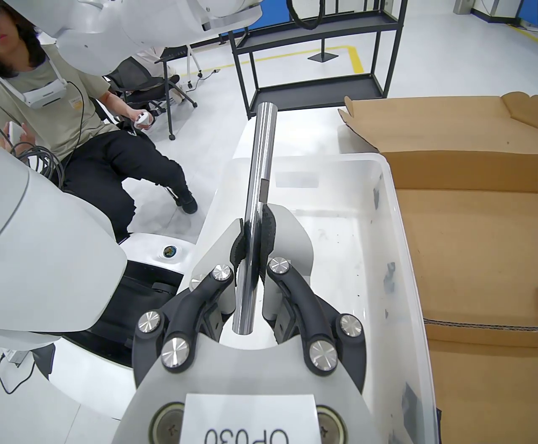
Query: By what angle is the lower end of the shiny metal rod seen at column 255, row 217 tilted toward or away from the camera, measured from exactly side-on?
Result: 5° toward.
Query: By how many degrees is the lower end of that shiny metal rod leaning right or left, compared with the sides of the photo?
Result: 6° left.
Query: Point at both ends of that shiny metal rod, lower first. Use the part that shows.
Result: column 242, row 334 and column 267, row 102
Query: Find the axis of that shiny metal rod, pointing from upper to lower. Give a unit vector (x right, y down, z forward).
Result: [-0.10, 0.99, -0.05]
